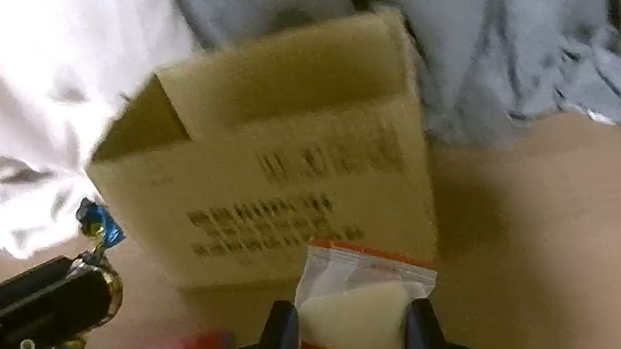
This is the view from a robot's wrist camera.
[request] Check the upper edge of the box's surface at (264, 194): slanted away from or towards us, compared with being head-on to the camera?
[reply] towards us
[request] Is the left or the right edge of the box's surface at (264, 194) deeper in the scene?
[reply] the left edge
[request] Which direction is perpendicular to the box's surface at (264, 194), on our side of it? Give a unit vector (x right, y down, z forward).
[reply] (-0.10, 0.66, -0.74)
